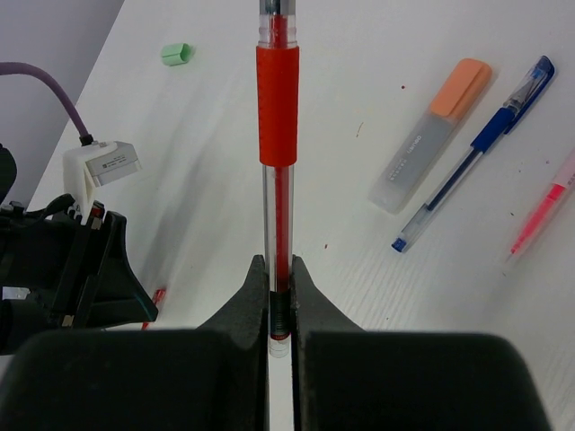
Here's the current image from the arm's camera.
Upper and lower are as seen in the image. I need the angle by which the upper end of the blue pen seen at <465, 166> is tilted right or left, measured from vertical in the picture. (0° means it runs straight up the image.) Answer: 40 degrees right.
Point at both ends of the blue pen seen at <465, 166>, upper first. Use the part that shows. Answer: <553, 60> and <395, 249>
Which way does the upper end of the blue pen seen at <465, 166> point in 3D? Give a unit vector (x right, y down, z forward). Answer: (0.58, -0.79, -0.21)
